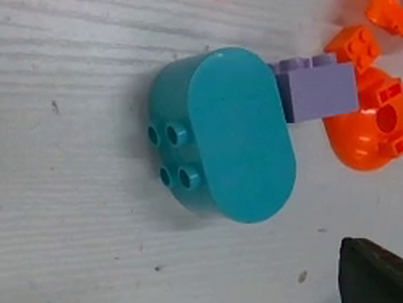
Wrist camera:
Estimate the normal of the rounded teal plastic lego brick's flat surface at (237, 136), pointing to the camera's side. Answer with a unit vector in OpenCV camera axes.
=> x=0.47, y=0.01, z=-0.88
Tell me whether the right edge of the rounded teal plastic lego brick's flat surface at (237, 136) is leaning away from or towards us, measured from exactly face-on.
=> away
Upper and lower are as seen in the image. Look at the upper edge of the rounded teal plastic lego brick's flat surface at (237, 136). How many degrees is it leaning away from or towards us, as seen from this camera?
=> 0°
